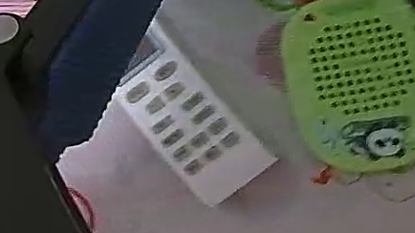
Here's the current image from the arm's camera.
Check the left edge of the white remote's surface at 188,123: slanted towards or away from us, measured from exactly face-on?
away

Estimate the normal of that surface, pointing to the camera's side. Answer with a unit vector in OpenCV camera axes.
(-0.25, 0.11, -0.96)

